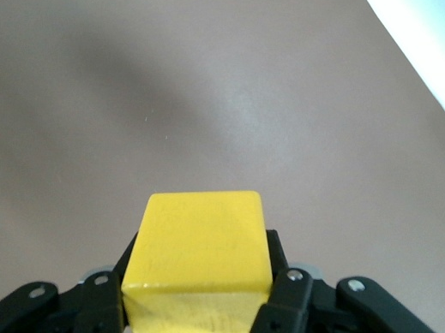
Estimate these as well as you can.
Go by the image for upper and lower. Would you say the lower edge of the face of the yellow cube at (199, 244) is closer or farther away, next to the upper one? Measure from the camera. Closer.
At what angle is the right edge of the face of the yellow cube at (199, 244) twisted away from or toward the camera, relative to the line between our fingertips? 2 degrees toward.
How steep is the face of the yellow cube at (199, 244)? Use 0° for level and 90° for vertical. 74 degrees.
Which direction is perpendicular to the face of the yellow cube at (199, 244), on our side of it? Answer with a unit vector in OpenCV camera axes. (-0.05, -0.87, -0.49)
